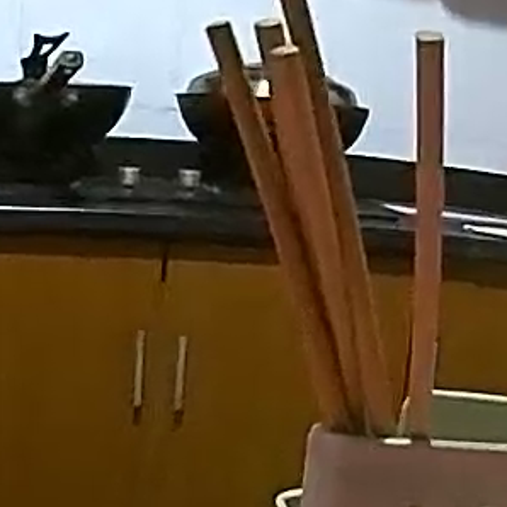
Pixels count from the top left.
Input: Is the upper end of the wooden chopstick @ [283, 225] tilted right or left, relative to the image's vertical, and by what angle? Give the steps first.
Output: Ends: upper [216, 22]; lower [343, 431]
Result: left by 17 degrees
